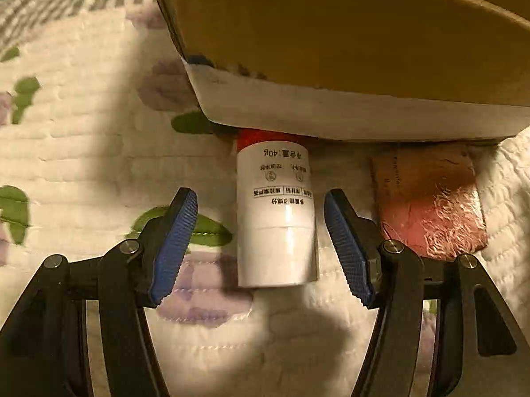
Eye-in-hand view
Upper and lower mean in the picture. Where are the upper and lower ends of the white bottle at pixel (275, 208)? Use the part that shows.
(272, 128) and (277, 287)

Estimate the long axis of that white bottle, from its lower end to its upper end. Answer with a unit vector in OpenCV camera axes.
x=-0.02, y=-0.96, z=0.27

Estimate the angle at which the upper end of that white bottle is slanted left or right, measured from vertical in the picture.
2° left

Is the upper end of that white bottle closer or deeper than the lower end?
deeper

